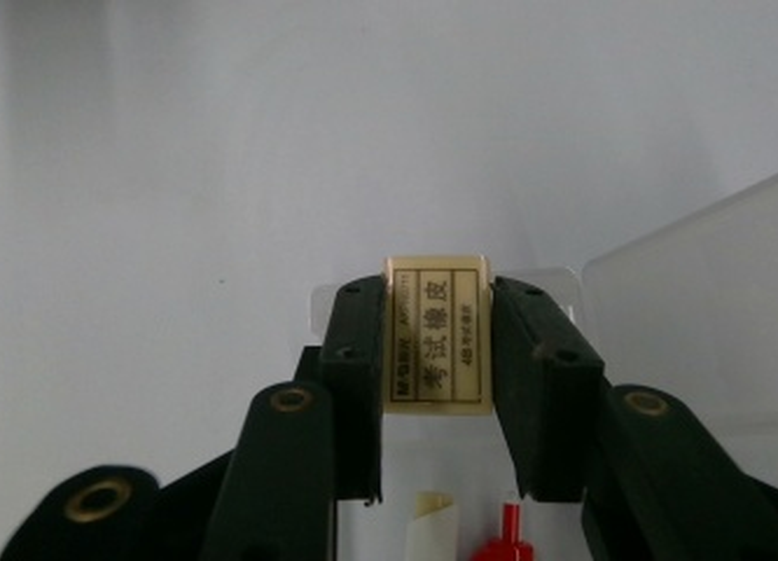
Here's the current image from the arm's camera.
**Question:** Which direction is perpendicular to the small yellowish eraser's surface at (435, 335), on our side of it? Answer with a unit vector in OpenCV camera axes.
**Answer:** [-0.06, -0.14, -0.99]

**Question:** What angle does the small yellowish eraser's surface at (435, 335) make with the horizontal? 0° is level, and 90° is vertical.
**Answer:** 9 deg

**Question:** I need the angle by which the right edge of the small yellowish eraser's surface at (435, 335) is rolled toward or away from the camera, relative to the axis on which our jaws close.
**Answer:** 4 deg toward the camera

